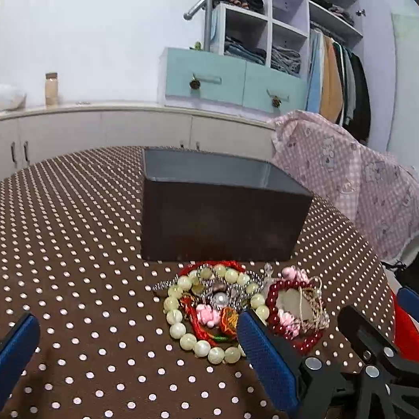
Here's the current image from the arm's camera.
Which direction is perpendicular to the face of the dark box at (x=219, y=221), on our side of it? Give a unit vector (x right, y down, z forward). [0.25, 0.44, -0.86]
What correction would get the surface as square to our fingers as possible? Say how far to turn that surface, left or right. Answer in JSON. {"turn": "none", "degrees": 0}
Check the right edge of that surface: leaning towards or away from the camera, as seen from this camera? Away.
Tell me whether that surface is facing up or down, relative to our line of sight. Down.
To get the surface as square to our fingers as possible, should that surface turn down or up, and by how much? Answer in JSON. {"turn": "up", "degrees": 19}
